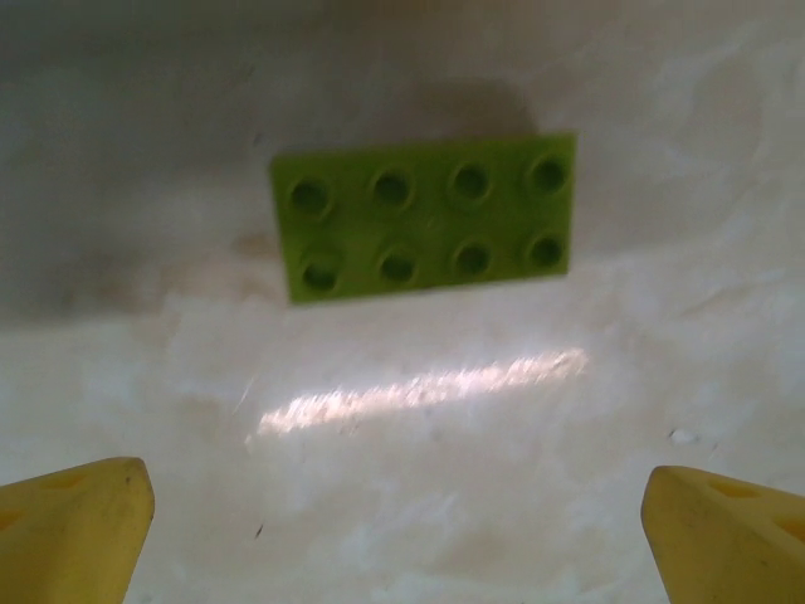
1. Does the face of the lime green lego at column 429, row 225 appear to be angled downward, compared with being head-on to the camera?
yes
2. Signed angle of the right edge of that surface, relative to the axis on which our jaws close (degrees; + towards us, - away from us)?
-6
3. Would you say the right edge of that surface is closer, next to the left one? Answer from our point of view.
no
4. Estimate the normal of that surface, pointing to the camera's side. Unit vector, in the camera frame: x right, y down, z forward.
[0.11, 0.32, -0.94]
